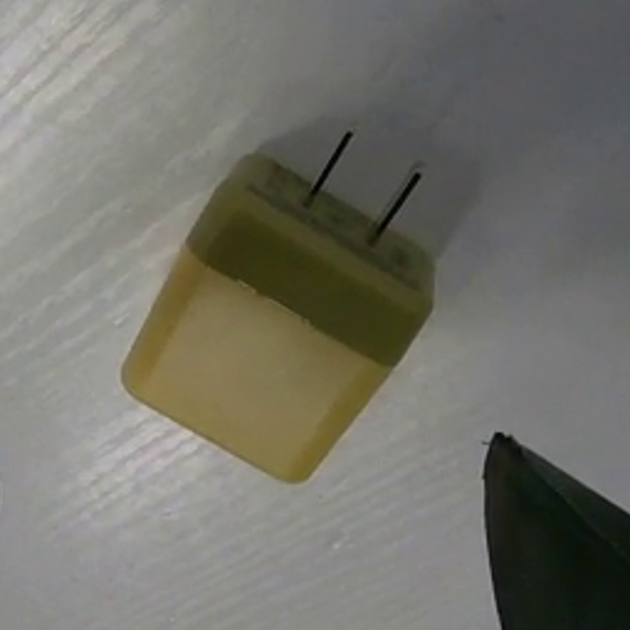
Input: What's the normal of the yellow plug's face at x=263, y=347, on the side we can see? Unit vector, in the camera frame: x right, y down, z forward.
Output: (-0.17, 0.41, -0.90)
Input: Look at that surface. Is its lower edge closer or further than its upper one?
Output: further
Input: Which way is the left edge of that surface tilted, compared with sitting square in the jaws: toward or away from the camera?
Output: away from the camera
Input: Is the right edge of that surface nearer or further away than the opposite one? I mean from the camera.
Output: nearer
